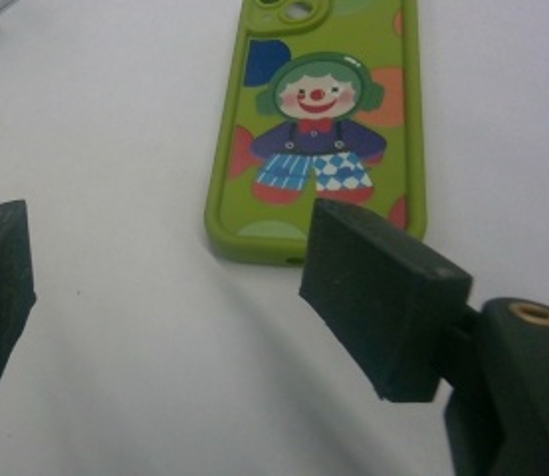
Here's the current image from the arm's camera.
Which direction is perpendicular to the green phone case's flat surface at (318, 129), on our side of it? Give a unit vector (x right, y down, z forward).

x=-0.04, y=-0.44, z=-0.90

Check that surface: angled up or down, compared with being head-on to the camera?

up

